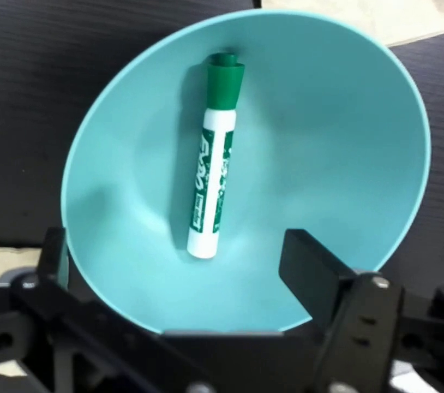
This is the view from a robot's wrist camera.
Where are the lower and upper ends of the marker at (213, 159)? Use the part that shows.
(199, 257) and (229, 53)

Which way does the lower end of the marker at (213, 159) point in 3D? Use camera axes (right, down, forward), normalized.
x=-0.14, y=0.90, z=0.41

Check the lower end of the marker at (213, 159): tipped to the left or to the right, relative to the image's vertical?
Left.

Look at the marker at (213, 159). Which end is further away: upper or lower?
Lower.

